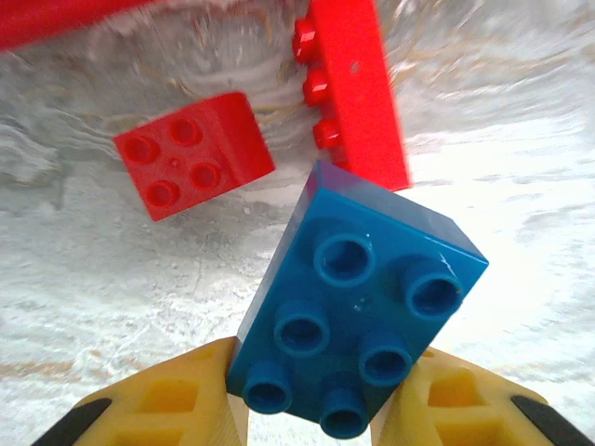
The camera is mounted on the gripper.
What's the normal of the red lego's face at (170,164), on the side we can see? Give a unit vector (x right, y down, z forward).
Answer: x=0.09, y=0.17, z=-0.98
